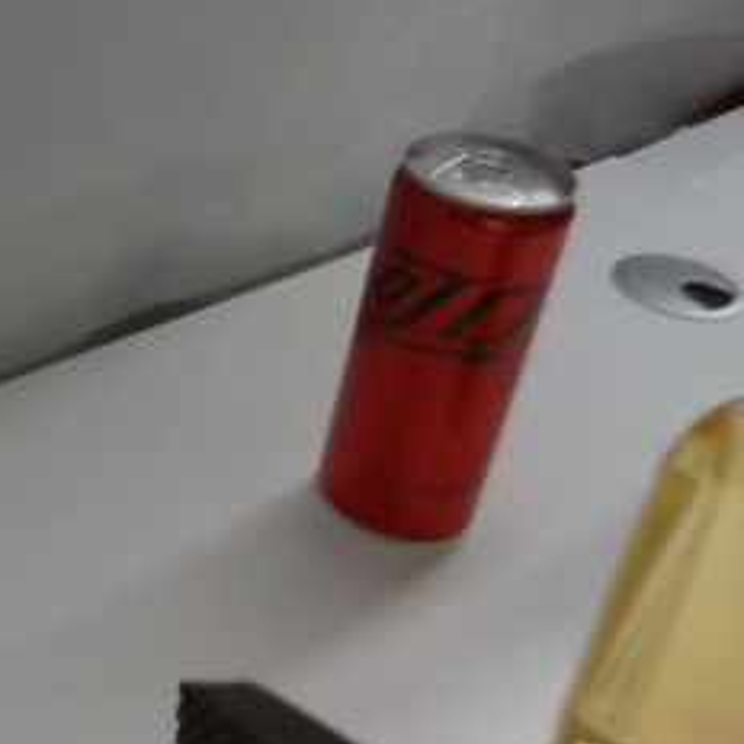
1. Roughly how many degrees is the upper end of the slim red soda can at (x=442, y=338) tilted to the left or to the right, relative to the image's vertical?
To the right by 17°
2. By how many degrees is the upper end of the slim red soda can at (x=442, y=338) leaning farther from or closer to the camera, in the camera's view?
Closer to the camera by 26°
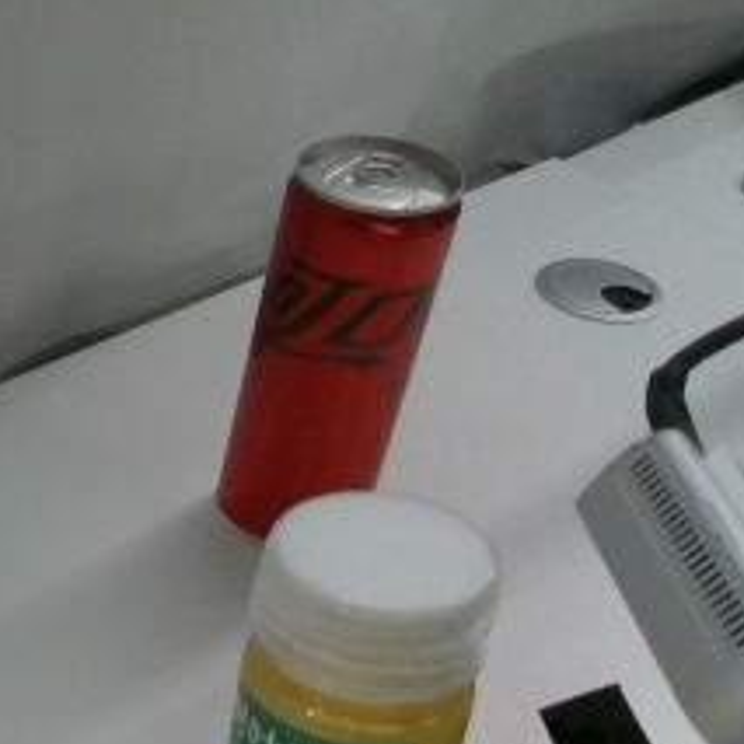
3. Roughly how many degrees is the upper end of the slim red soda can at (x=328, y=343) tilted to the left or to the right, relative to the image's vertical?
To the right by 15°
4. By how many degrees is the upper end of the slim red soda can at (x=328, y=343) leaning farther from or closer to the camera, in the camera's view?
Closer to the camera by 26°
